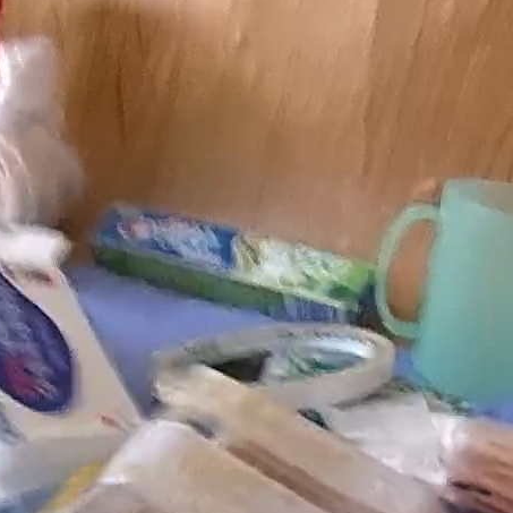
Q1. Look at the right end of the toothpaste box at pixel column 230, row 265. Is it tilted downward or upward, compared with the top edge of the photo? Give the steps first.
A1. Ends: right column 364, row 304; left column 96, row 229
Result: downward

